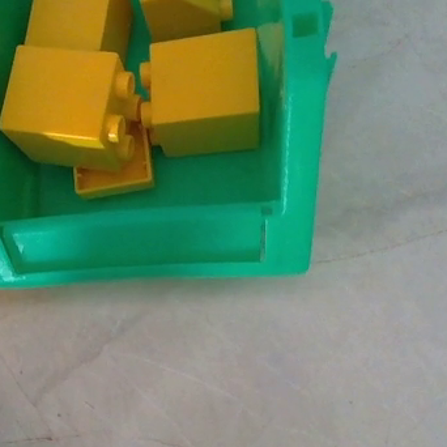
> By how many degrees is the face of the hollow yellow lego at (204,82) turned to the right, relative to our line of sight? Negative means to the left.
-8
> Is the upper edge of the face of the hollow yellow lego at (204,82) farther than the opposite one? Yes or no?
yes
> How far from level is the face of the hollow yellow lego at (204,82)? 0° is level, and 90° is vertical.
1 deg
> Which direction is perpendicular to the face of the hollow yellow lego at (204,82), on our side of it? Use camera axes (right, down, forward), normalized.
x=-0.08, y=-0.25, z=-0.97
